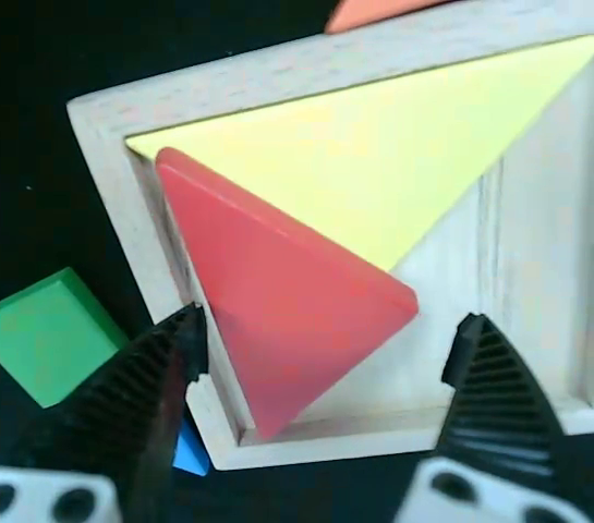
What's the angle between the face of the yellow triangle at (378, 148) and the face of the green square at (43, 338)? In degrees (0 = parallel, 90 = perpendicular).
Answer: 1°.
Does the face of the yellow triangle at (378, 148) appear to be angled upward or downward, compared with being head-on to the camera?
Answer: Down.
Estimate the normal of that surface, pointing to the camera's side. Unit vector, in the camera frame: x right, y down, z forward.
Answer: x=0.06, y=0.49, z=-0.87
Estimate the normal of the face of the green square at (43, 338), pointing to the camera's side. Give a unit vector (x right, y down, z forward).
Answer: x=0.06, y=0.48, z=-0.87
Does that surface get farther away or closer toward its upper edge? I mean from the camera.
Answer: Closer.
